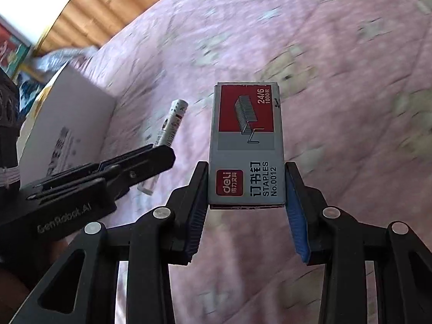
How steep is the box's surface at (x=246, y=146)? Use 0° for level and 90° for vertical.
30 degrees.
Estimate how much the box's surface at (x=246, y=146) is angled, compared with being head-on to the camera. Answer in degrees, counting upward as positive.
19
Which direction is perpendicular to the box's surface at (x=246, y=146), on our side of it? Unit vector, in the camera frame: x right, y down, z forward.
x=-0.13, y=-0.27, z=-0.95
